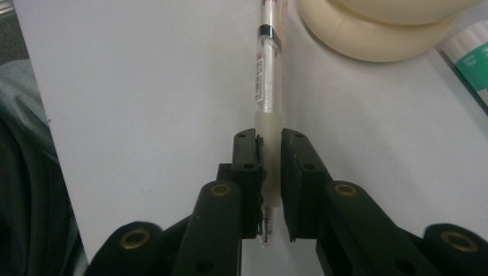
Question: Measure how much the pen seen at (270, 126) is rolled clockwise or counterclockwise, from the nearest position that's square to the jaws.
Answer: counterclockwise by 1 degree

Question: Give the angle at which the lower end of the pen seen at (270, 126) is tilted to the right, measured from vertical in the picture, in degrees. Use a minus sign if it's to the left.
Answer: 1

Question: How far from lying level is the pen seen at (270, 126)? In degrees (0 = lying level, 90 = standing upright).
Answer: 11 degrees

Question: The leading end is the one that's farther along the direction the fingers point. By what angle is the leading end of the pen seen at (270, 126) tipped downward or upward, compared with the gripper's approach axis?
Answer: upward by 65 degrees

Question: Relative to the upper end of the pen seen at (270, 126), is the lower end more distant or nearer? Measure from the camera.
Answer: nearer

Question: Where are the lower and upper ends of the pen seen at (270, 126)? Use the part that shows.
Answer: (272, 247) and (267, 0)

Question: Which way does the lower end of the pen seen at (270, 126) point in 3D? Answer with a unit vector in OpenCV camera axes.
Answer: (0.01, 0.99, -0.12)

